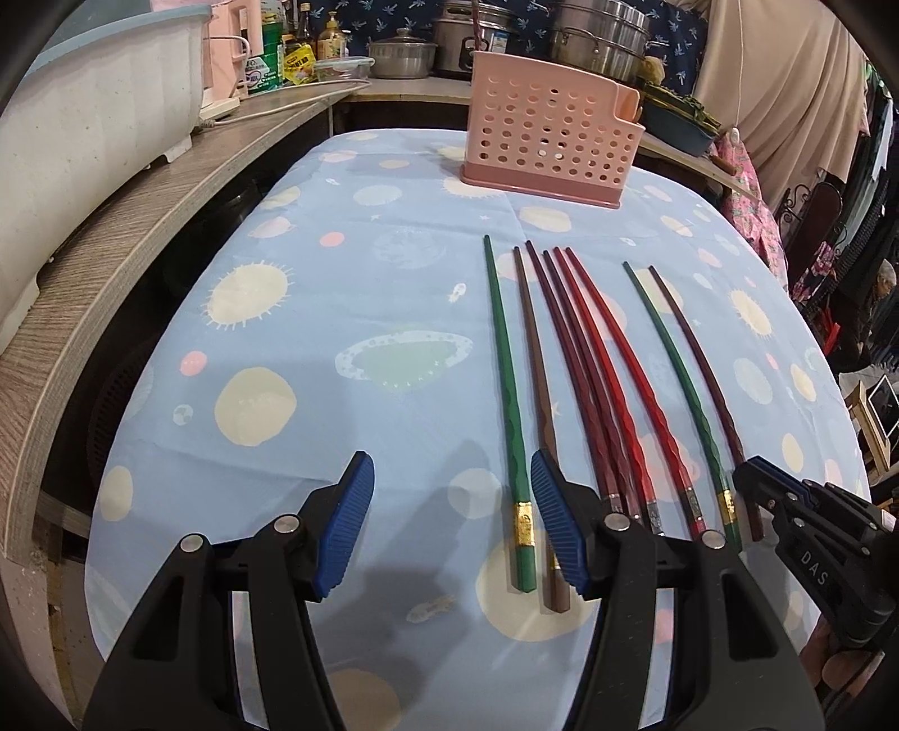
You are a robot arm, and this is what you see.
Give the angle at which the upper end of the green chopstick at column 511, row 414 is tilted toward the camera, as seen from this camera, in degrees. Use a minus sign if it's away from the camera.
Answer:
-37
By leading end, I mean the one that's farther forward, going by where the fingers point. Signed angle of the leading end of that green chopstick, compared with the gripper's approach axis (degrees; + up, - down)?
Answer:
38
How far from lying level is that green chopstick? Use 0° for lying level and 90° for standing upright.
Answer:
0°
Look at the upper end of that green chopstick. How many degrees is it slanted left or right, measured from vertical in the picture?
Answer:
7° left
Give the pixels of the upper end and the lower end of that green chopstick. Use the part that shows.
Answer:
column 485, row 235 and column 527, row 592
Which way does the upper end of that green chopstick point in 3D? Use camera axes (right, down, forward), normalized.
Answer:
(-0.01, -0.81, 0.59)
